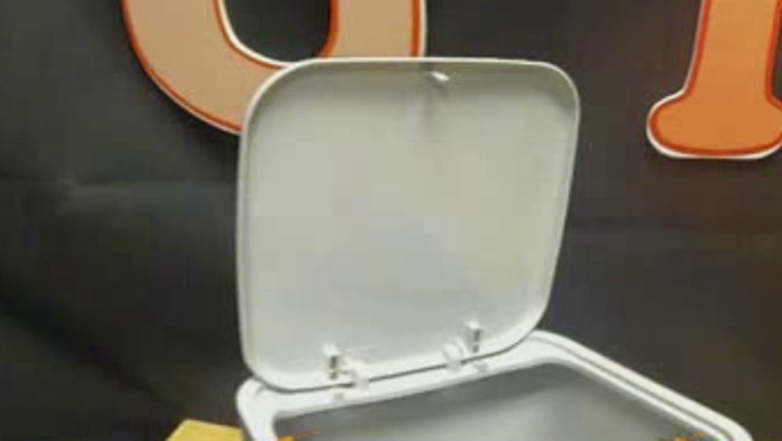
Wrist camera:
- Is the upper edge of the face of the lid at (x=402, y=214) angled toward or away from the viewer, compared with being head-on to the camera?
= Toward
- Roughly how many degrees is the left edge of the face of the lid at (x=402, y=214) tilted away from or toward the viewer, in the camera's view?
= Toward by 30°
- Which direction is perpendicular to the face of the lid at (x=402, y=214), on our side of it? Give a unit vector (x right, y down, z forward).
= [0.45, 0.38, -0.80]
